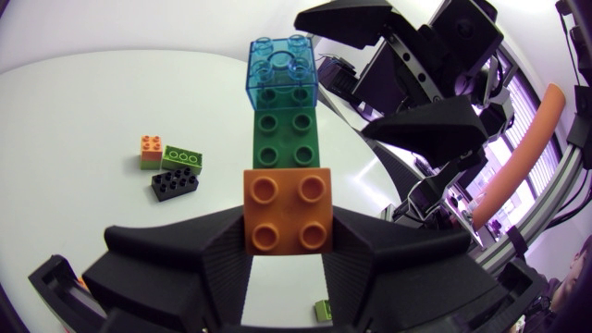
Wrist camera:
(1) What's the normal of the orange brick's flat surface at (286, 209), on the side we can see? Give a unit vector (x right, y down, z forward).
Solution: x=0.09, y=-0.09, z=-0.99
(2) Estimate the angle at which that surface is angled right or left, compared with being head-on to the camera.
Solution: 2° right
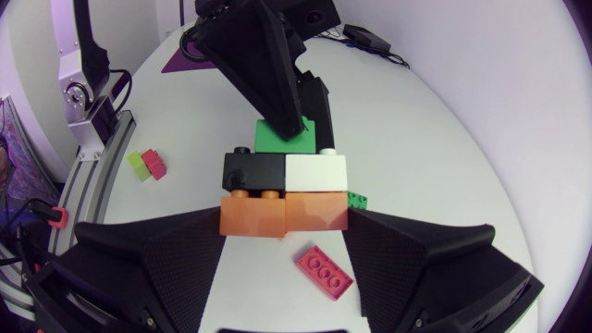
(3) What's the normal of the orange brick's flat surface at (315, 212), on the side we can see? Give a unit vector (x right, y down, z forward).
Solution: x=0.11, y=-0.22, z=-0.97
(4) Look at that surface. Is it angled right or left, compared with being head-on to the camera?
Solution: right
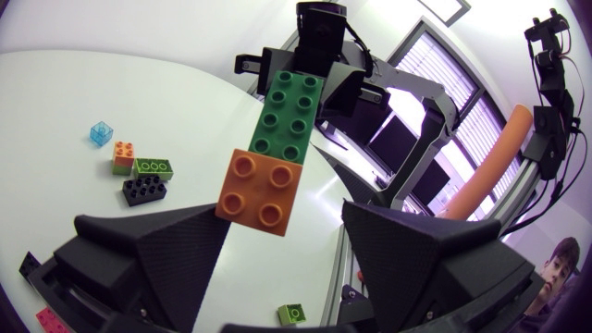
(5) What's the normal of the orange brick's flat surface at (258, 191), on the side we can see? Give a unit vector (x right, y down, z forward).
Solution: x=-0.03, y=-0.15, z=-0.99
